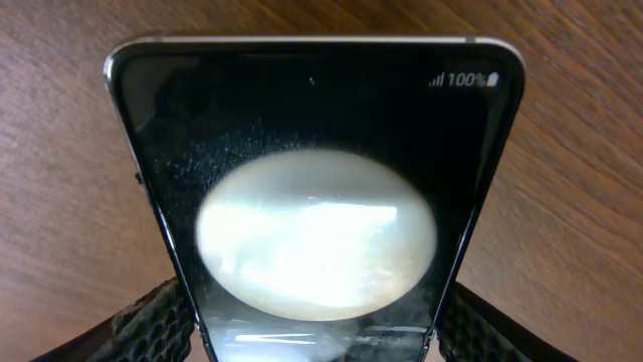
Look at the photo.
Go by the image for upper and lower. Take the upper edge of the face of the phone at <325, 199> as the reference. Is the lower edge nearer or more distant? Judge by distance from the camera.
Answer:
More distant
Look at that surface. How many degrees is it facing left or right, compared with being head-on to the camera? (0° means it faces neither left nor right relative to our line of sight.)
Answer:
1° right
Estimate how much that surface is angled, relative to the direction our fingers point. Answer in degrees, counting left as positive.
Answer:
0
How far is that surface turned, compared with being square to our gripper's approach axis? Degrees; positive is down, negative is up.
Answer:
5
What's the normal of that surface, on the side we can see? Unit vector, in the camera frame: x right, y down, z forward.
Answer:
[0.00, 0.51, -0.86]
